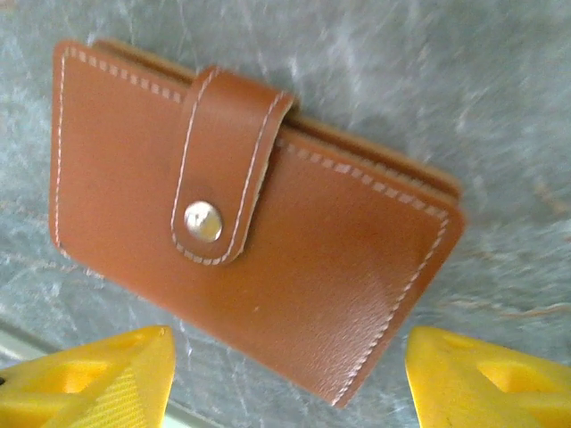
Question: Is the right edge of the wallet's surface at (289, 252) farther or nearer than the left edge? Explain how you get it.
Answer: Normal (right, down, forward): (-0.30, 0.40, -0.87)
Result: nearer

